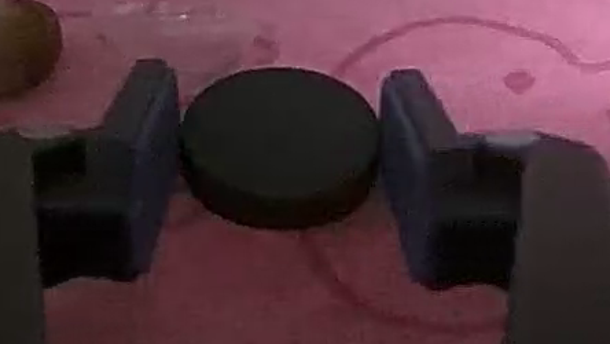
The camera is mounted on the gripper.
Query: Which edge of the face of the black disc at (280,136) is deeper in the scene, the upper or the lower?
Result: the upper edge
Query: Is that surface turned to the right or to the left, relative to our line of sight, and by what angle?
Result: to the right by 2°
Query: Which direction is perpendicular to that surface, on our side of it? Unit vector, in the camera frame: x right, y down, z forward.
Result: [0.04, -0.67, -0.74]
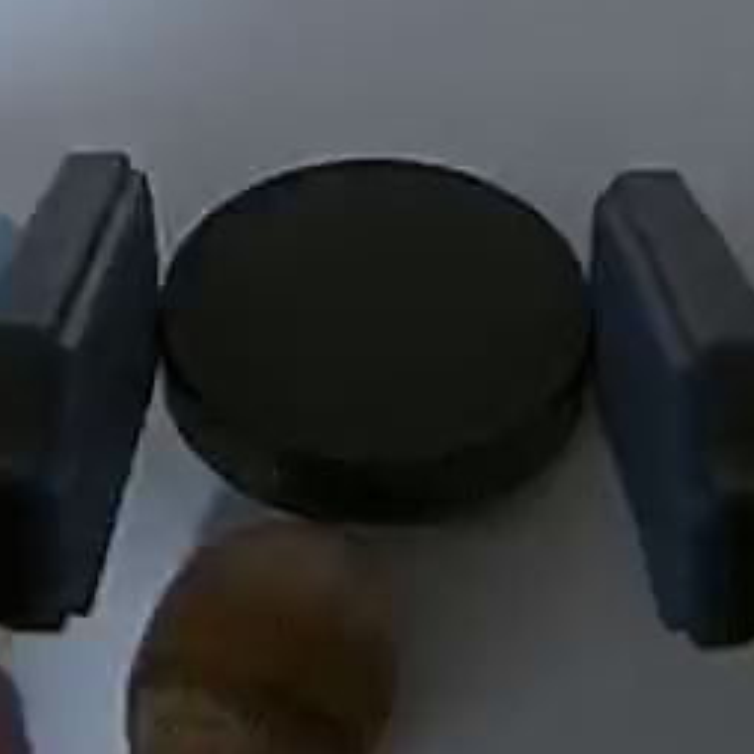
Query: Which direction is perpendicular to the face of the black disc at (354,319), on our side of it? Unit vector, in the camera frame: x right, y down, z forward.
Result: [-0.14, -0.52, -0.84]
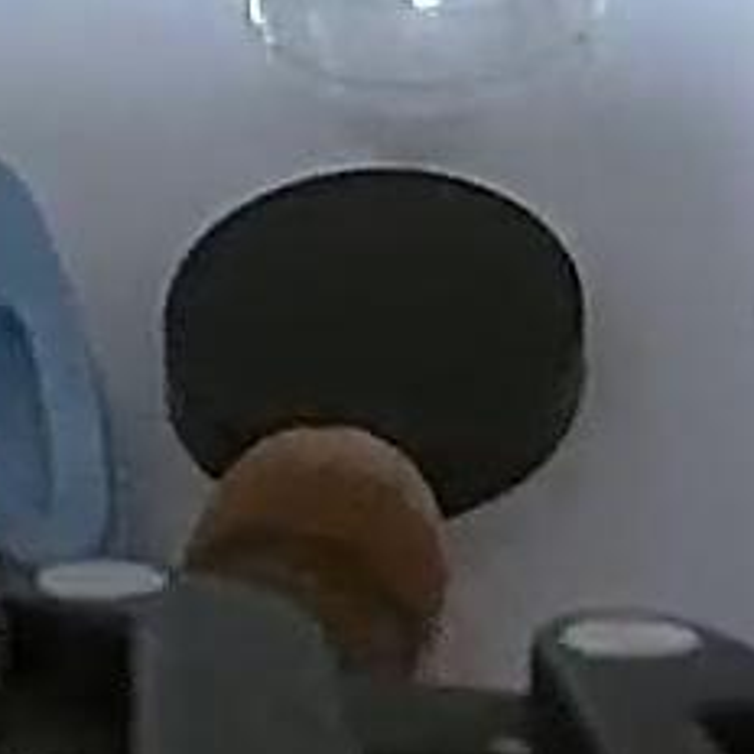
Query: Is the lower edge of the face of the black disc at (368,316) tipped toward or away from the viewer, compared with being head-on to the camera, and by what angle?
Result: toward the viewer by 42°
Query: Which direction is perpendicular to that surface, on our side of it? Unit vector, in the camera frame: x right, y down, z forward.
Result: [-0.01, -0.65, -0.76]
